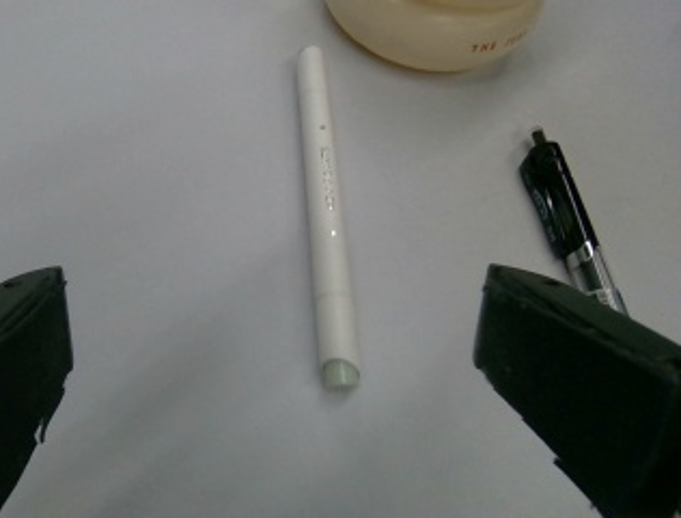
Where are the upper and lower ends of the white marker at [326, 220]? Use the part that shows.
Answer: [308, 46] and [342, 387]
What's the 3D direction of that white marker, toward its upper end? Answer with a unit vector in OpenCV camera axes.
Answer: [-0.09, -0.90, 0.42]
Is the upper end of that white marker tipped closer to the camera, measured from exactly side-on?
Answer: no
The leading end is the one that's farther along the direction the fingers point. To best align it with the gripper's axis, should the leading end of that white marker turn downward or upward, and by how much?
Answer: turn it 47 degrees downward
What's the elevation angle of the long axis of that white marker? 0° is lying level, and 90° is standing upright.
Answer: 1 degree
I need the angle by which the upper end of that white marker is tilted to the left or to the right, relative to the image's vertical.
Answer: 6 degrees to the left
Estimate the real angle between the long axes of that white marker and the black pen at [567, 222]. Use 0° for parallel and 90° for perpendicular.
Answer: 3 degrees
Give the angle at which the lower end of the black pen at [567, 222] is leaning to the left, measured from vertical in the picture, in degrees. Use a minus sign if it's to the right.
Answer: -22
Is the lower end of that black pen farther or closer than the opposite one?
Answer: closer
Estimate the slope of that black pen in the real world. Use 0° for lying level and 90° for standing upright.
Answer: 0 degrees
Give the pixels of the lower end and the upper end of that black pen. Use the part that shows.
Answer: [606, 317] and [530, 132]
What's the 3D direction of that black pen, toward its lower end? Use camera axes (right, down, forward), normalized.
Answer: [0.15, 0.90, -0.40]
